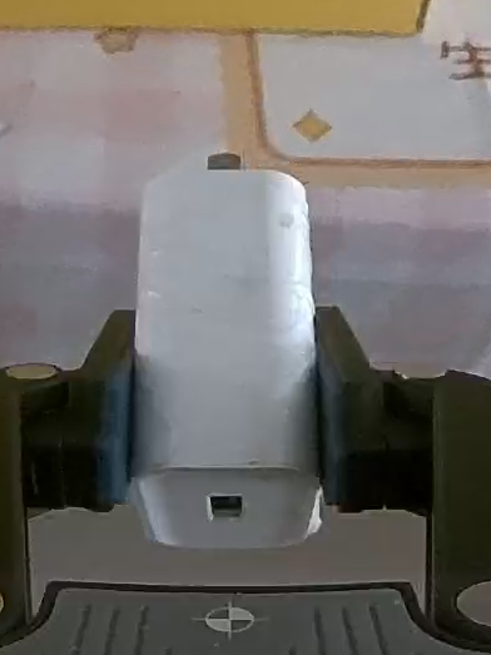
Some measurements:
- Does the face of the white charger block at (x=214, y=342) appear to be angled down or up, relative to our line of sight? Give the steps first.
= Normal (right, down, forward): x=-0.09, y=-0.45, z=-0.89
Result: Up.
